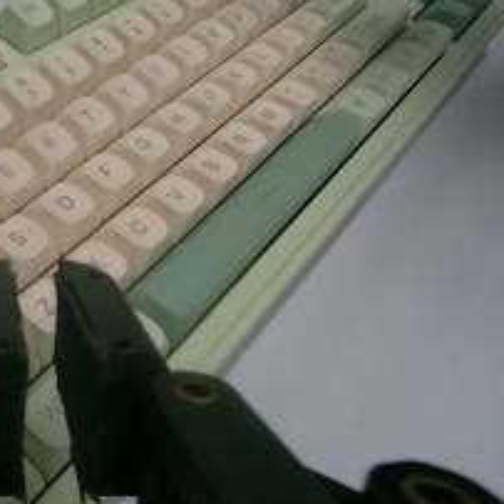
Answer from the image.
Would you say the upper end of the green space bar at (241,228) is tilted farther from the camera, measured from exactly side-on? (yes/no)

yes

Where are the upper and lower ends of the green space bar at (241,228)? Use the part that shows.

(351,115) and (148,324)

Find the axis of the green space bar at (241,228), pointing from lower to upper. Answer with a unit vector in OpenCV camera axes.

[0.44, -0.53, 0.73]

